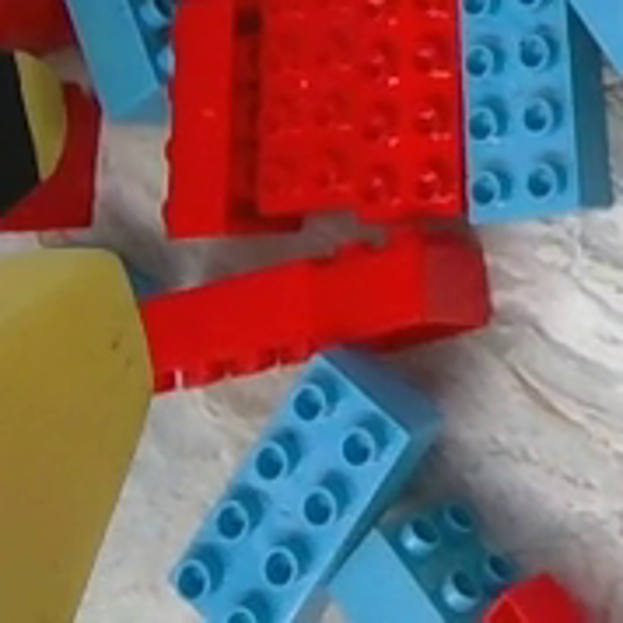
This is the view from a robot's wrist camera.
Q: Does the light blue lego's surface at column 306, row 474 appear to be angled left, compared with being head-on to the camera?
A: Yes
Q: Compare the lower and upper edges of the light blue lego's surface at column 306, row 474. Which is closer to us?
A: The upper edge
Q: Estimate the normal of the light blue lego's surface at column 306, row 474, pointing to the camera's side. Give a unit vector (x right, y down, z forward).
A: (-0.53, 0.10, -0.84)
